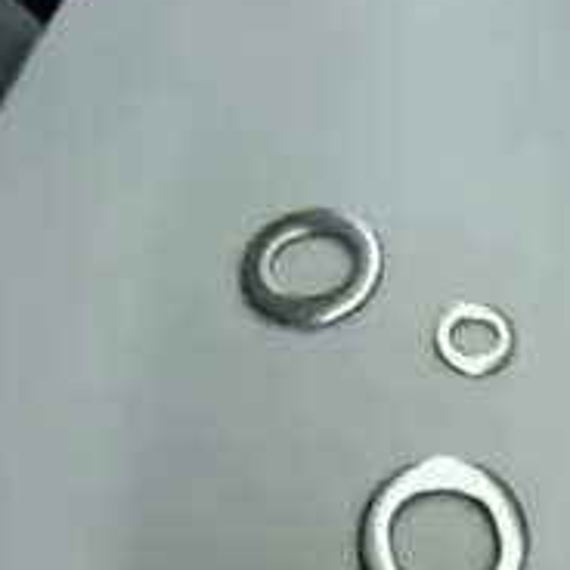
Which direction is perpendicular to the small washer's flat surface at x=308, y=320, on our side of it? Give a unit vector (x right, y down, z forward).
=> [-0.15, -0.58, -0.80]
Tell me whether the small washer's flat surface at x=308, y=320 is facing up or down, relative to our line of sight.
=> up
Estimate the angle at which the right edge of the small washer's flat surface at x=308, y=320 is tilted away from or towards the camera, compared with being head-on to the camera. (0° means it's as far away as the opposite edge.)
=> 8 degrees towards
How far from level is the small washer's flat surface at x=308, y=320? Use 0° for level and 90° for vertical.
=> 1 degree
